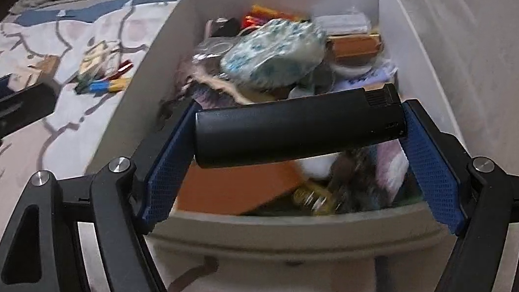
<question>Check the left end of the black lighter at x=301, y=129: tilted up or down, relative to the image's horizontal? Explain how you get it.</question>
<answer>Ends: left x=193, y=144; right x=408, y=105
Result: Down</answer>
